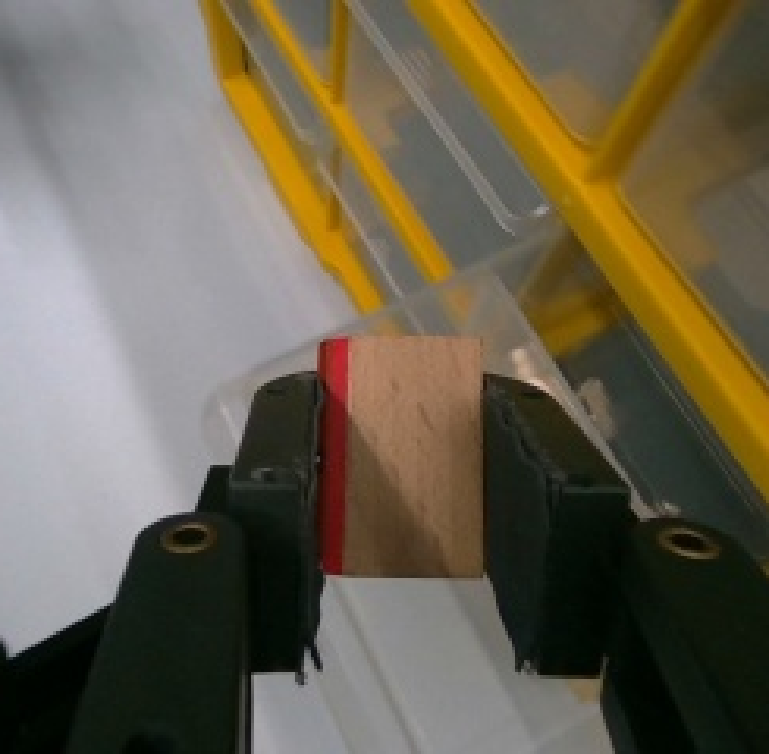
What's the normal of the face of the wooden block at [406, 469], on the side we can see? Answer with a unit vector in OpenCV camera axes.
[0.05, -0.16, -0.99]
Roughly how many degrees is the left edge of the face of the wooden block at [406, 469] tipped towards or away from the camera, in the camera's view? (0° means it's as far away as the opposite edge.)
5° towards the camera.
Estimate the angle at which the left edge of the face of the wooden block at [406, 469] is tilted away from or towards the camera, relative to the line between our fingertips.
2° away from the camera.
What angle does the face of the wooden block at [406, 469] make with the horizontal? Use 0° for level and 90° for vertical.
11°.
